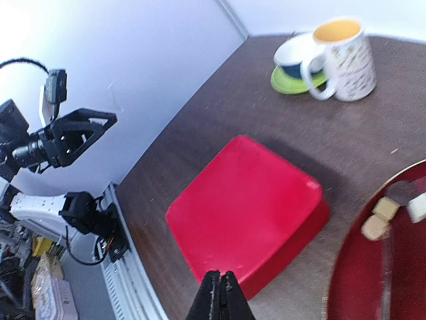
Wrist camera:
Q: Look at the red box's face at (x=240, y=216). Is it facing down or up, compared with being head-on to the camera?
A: Up.
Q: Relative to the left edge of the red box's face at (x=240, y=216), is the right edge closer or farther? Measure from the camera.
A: Closer.
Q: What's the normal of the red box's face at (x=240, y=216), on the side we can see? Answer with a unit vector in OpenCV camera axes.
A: x=-0.58, y=-0.53, z=-0.62
